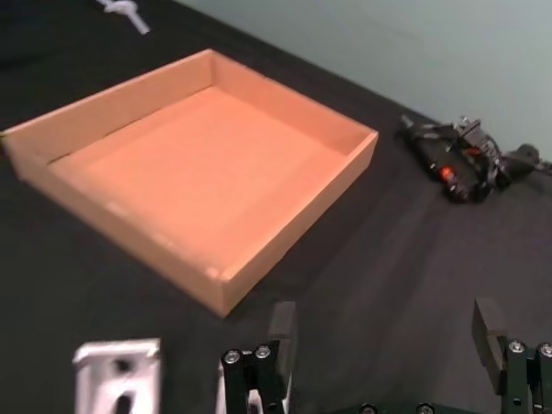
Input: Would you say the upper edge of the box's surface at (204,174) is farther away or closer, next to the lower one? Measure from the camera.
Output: farther away
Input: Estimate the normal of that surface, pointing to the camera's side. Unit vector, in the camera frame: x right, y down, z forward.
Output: (0.09, -0.68, -0.72)
